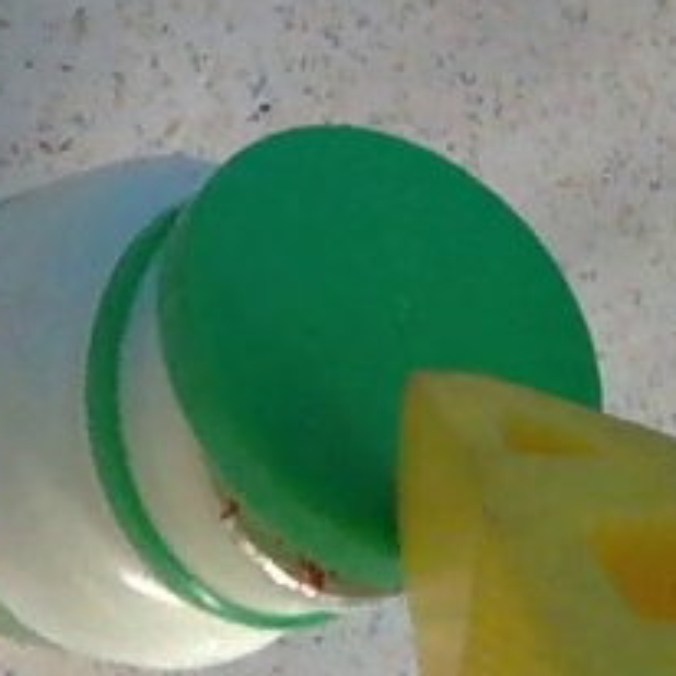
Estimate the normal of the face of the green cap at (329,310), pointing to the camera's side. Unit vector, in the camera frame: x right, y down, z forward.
x=0.50, y=-0.39, z=-0.77
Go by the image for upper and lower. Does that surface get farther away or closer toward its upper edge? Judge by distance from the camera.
farther away
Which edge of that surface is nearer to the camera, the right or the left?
the left edge
